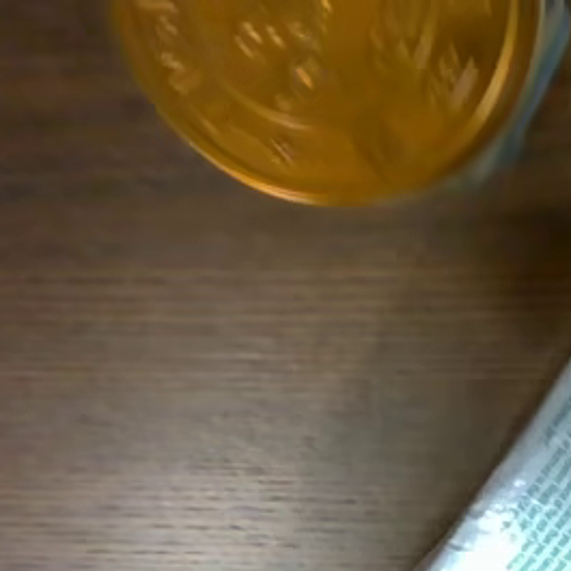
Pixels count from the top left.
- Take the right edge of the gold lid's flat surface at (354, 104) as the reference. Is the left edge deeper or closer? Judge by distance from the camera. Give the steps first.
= Normal (right, down, forward): (-0.35, 0.28, -0.89)
Result: Deeper.
